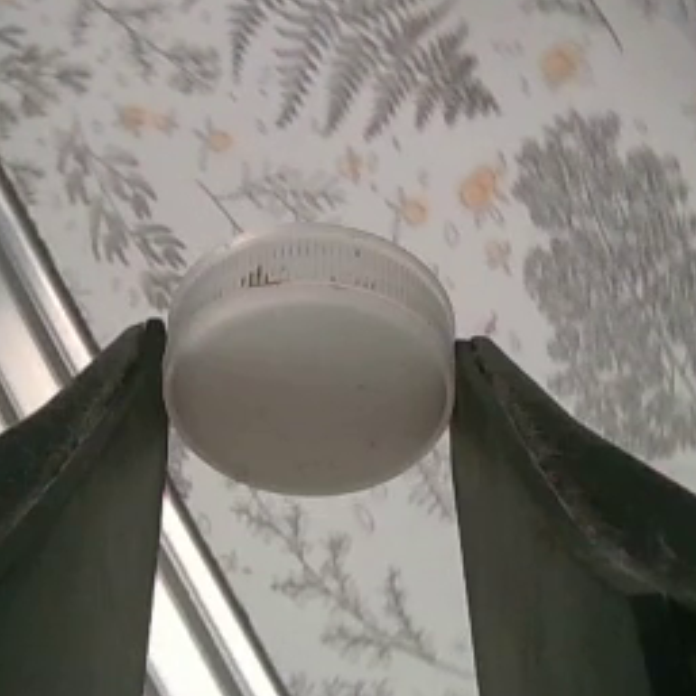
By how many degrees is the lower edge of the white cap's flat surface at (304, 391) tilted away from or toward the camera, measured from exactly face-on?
43 degrees away from the camera
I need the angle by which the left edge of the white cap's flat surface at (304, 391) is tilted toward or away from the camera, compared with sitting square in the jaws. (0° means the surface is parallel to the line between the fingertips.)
1 degree toward the camera
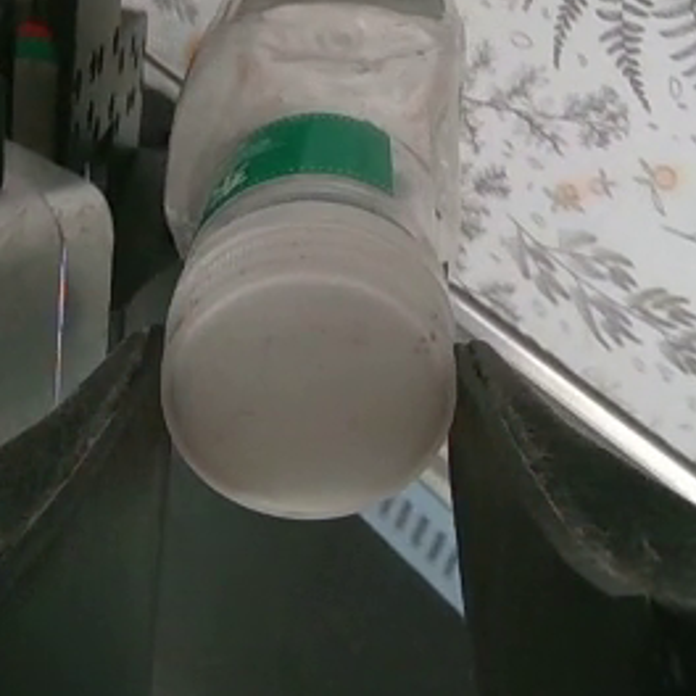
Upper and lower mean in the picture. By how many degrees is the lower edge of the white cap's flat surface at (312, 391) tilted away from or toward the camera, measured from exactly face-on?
26 degrees away from the camera
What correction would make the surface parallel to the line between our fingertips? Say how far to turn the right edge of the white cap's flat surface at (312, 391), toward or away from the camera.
turn it 1 degree toward the camera
